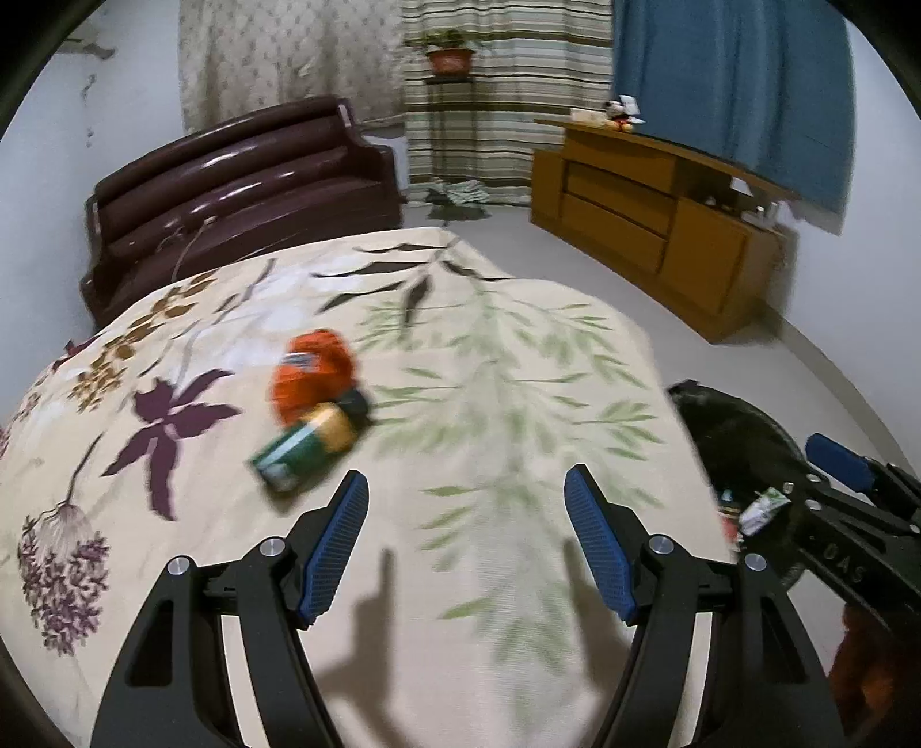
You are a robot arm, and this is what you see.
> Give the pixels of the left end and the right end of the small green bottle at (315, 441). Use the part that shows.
(263, 482) and (368, 401)
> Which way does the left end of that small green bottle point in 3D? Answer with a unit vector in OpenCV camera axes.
(-0.62, 0.51, -0.59)
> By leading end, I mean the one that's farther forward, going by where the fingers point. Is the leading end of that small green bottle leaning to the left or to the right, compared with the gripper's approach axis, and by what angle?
to the right by 42 degrees
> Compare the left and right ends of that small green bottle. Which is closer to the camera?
the left end
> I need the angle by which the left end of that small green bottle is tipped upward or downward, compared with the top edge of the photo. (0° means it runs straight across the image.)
downward by 38 degrees
